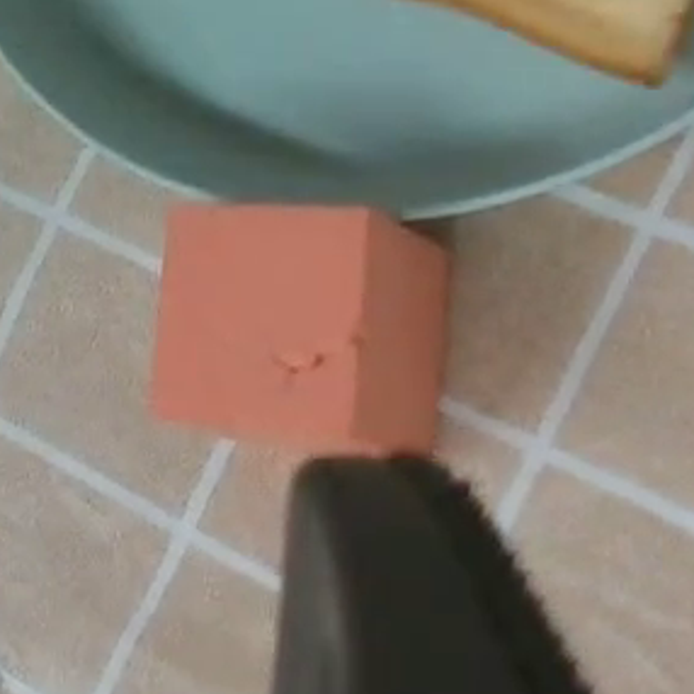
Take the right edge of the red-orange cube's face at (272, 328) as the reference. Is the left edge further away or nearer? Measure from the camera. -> Further away.
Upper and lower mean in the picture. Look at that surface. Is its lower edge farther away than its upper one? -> No.
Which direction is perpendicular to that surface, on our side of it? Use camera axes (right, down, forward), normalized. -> x=-0.40, y=-0.16, z=-0.90
